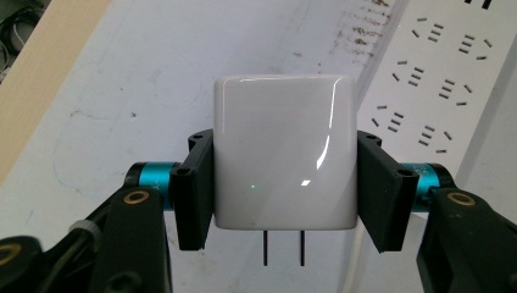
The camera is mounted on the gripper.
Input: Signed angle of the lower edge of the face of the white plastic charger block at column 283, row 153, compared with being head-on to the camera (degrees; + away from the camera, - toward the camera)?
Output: 2
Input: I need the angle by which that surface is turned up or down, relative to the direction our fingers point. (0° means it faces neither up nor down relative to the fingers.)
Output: 18° up
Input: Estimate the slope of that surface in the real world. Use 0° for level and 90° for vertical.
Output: 10°
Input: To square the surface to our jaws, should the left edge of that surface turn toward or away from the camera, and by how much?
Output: turn it 3° toward the camera
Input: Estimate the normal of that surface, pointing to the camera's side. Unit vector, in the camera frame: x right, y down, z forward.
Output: x=-0.06, y=0.01, z=-1.00
